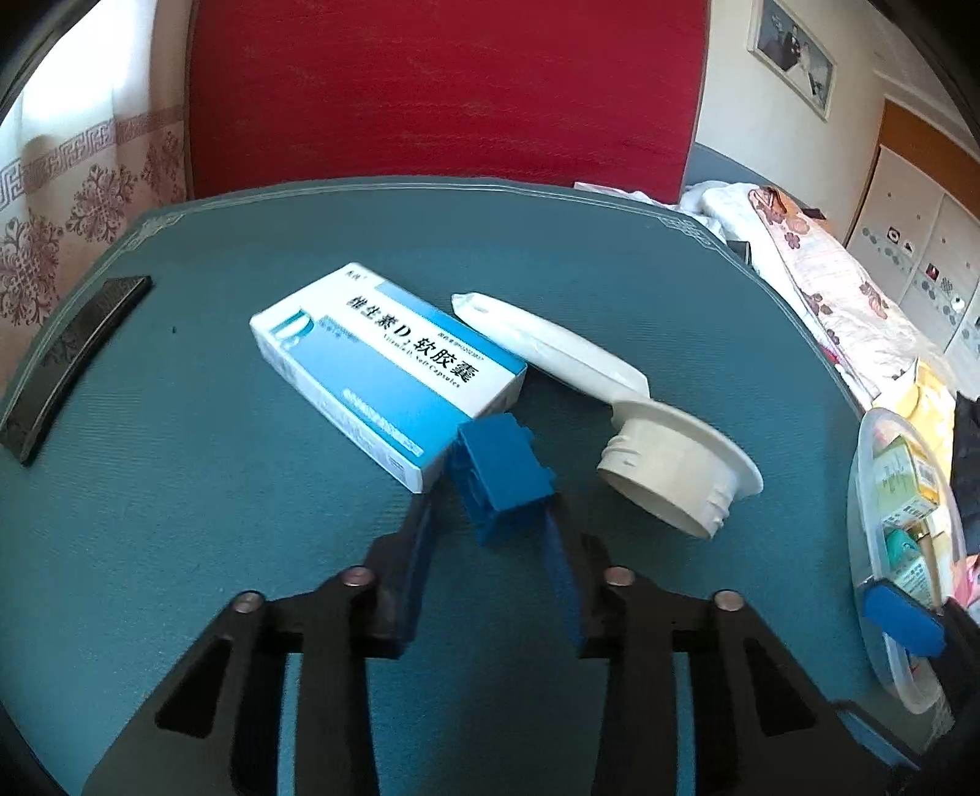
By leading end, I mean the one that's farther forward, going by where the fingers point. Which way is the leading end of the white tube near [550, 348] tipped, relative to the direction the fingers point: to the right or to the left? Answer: left
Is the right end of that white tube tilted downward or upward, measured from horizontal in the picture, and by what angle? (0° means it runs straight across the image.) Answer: down by 29 deg
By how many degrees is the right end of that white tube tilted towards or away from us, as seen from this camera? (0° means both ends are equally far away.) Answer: towards by 6 deg
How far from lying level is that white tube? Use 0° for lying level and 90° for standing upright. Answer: 4 deg
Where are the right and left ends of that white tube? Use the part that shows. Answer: [645, 403] and [451, 297]
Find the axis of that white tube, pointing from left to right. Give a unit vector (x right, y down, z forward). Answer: [0.85, 0.49, -0.17]
